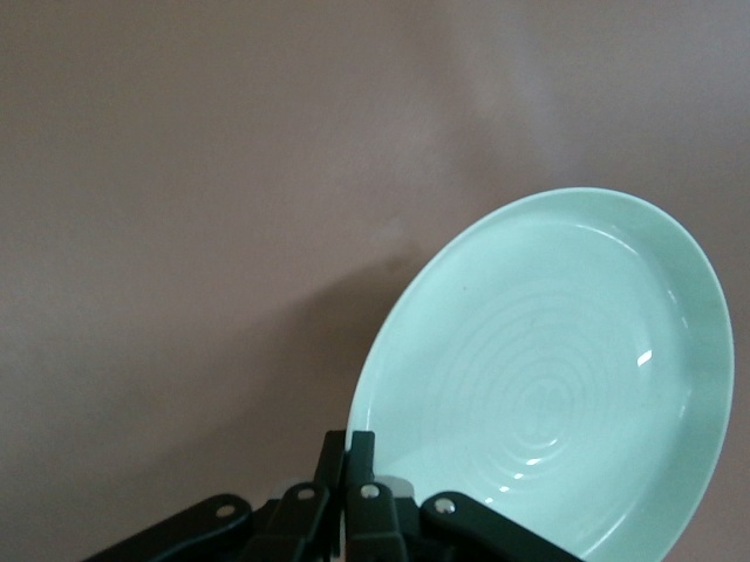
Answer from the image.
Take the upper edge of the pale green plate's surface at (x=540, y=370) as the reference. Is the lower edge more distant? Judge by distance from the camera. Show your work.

Normal (right, down, forward): (0.30, 0.16, -0.94)
Result: yes

